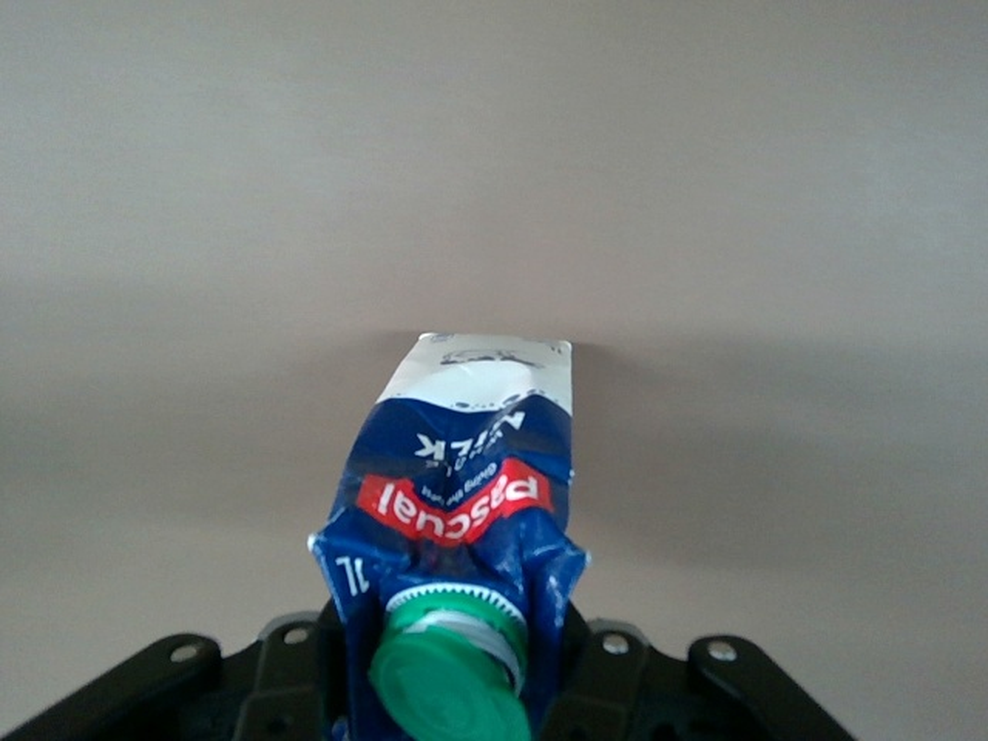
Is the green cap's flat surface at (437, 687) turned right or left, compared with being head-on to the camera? Left
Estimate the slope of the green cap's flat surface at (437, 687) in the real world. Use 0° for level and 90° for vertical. 14 degrees
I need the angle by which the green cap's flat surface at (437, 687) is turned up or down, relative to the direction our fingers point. 9 degrees down
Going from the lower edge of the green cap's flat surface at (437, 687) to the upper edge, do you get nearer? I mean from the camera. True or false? True
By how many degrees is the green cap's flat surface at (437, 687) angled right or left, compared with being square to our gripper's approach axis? 17 degrees left
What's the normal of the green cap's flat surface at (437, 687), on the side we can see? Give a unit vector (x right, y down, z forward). [-0.28, 0.26, -0.92]
